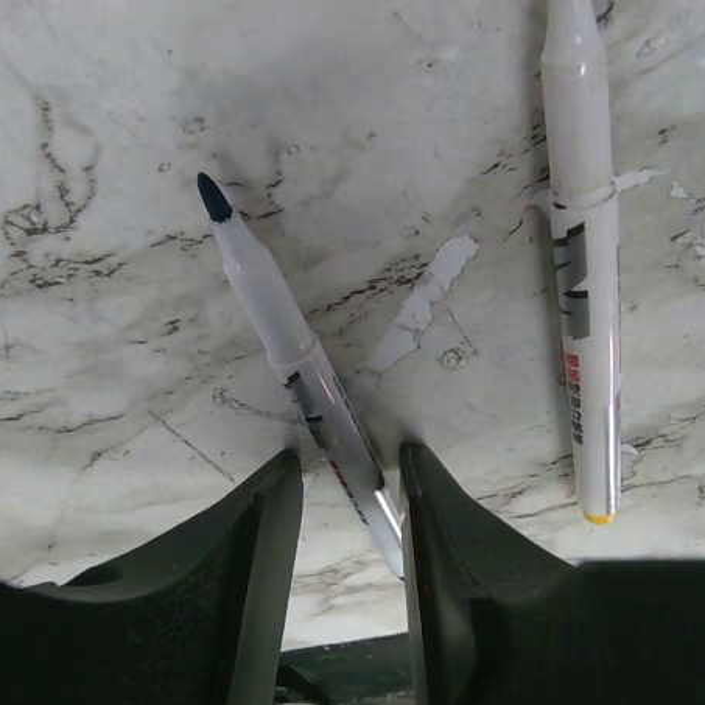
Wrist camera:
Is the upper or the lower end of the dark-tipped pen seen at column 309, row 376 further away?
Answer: Lower
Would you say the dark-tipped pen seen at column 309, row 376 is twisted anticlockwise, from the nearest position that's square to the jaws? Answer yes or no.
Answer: Yes
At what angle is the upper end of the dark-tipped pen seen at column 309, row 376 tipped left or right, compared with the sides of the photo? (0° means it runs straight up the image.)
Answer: 28° left
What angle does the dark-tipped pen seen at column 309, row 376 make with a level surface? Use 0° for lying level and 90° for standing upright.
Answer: 2°
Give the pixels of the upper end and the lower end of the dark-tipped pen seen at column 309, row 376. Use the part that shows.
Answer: column 201, row 172 and column 414, row 573
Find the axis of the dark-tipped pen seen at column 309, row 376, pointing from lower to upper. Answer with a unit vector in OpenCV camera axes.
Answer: x=-0.31, y=-0.69, z=-0.65
